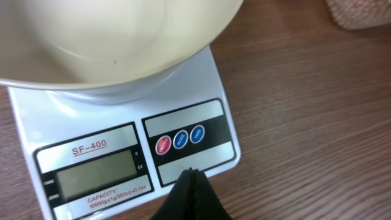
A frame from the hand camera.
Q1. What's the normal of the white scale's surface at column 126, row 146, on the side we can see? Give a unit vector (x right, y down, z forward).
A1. x=0.27, y=-0.05, z=-0.96

